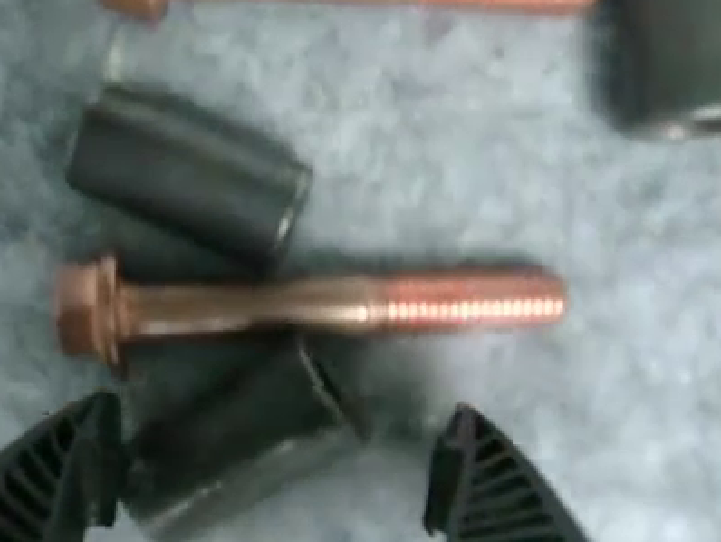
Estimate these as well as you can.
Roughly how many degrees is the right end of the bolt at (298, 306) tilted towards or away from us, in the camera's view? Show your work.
Ends: right (564, 294); left (55, 318)
Axis, left to right (right, down, forward): (0.98, -0.05, 0.20)
Result: 8° away from us
